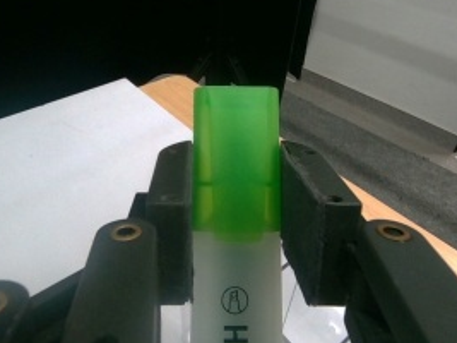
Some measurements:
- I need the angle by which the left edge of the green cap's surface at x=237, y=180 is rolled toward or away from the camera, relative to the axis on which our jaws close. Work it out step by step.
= Normal (right, down, forward): [0.19, -0.15, -0.97]
Line between the fingertips: [1.00, 0.00, 0.08]
Result: 7 degrees toward
